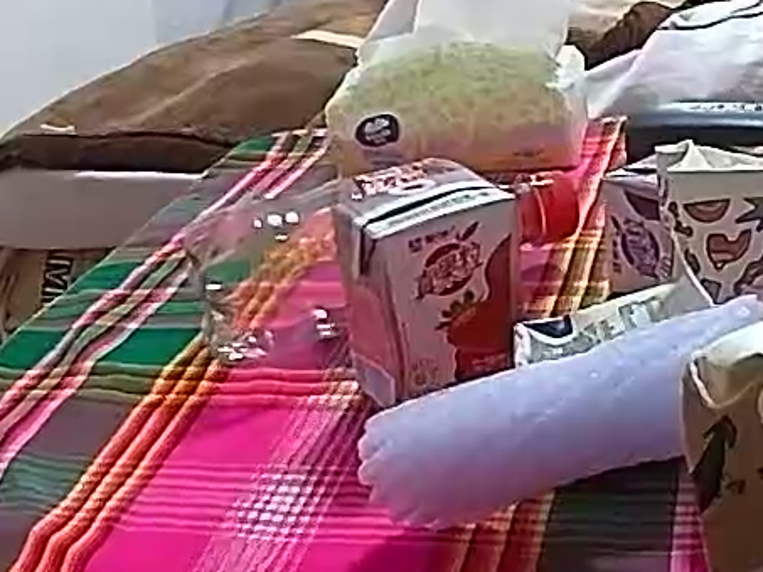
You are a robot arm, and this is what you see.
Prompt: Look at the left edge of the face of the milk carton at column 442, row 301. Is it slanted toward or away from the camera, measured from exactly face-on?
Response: Toward.

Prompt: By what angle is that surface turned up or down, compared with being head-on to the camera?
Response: 29 deg down.

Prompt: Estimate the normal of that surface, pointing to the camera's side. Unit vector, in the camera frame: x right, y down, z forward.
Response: (0.39, 0.42, -0.82)

